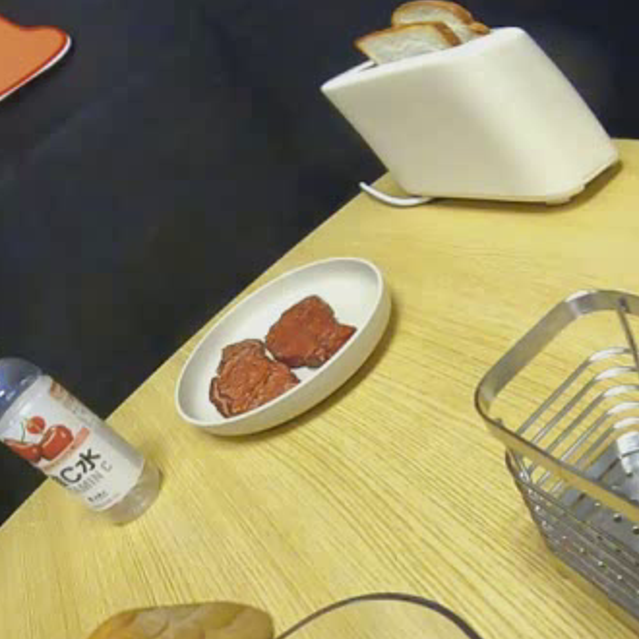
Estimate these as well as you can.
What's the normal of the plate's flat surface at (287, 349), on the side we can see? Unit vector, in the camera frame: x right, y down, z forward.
[-0.54, -0.71, -0.45]
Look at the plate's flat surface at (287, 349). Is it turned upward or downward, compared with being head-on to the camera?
Up.
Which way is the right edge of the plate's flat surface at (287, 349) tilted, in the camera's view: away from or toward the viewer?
Toward.
